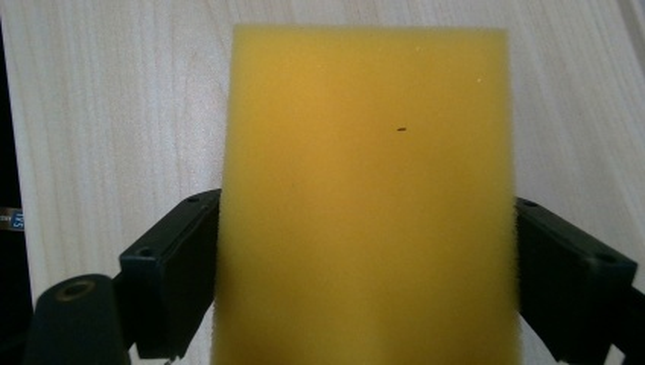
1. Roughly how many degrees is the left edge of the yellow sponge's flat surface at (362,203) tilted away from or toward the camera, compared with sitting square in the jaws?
0°
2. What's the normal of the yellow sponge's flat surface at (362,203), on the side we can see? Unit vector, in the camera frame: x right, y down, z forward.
(0.01, -0.04, -1.00)
